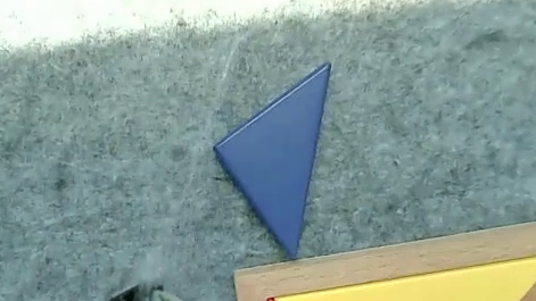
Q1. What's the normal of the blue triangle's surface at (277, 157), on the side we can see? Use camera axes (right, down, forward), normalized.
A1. (0.12, -0.01, -0.99)

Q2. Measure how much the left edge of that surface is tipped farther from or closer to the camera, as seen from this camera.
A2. Closer by 8 deg.

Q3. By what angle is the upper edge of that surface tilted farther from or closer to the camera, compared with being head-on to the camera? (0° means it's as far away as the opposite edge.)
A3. 0 deg.

